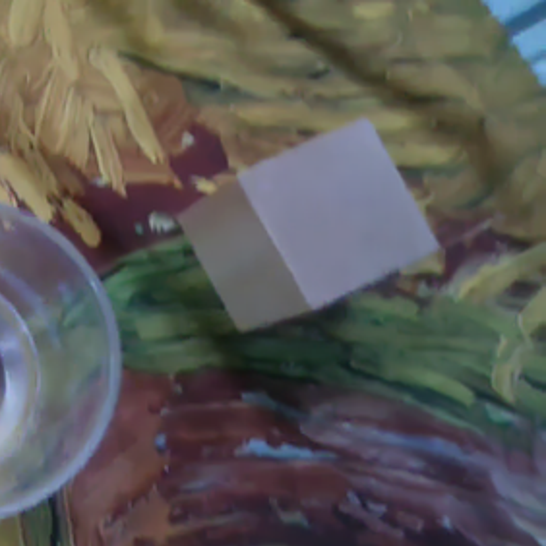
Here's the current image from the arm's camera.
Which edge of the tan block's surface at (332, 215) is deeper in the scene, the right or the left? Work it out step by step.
Normal (right, down, forward): [0.45, -0.21, -0.87]
Result: the right edge
